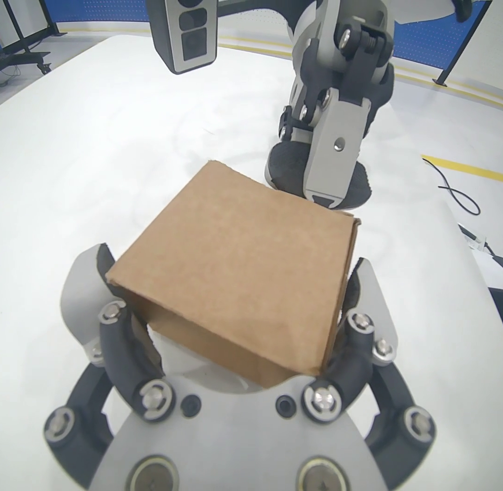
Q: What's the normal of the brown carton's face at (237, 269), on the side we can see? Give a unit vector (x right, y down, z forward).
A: [0.15, -0.58, -0.80]
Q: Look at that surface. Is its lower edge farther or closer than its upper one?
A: closer
